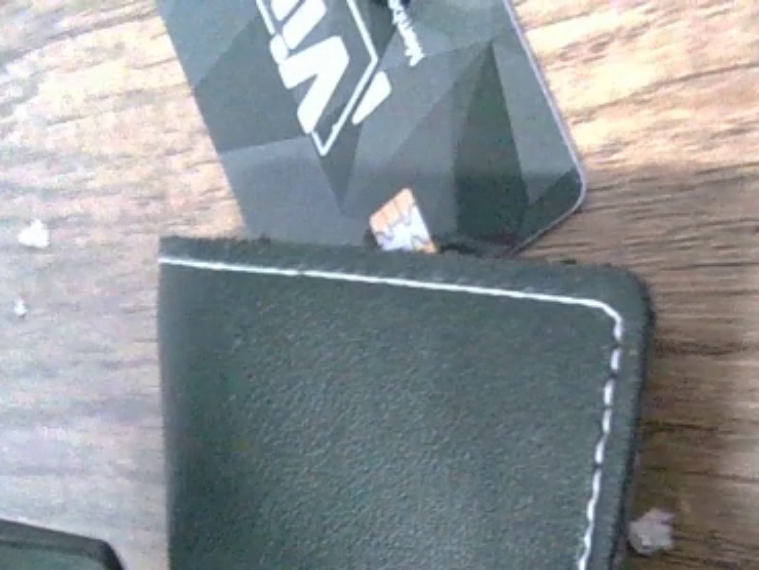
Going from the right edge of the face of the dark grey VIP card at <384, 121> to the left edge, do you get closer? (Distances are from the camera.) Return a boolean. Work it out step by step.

Normal (right, down, forward): x=-0.68, y=-0.02, z=-0.73
Result: false

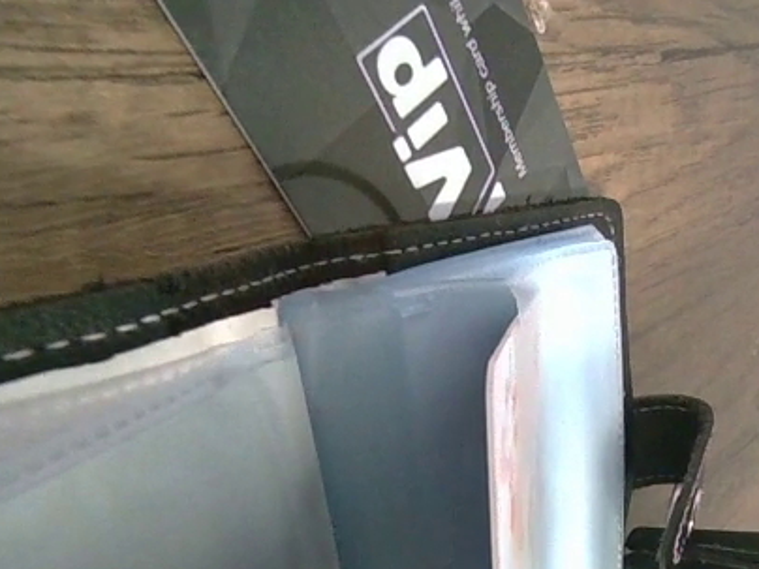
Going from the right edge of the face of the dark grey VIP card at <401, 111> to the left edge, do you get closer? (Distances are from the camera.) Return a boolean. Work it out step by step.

Normal (right, down, forward): x=0.64, y=0.03, z=-0.77
Result: true

